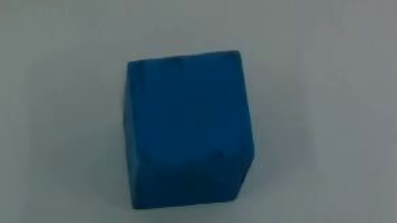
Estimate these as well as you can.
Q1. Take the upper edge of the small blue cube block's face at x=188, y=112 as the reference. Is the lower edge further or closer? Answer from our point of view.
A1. closer

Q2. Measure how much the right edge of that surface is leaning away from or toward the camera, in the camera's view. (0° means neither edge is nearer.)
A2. 5° away from the camera

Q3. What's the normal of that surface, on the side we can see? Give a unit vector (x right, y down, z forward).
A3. [0.08, -0.50, -0.86]

